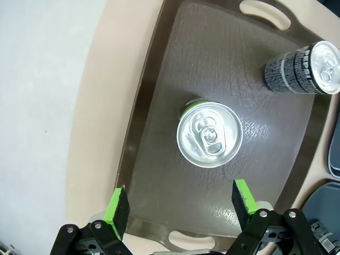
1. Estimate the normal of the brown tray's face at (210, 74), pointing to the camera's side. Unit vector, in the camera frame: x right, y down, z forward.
x=-0.03, y=0.18, z=-0.98
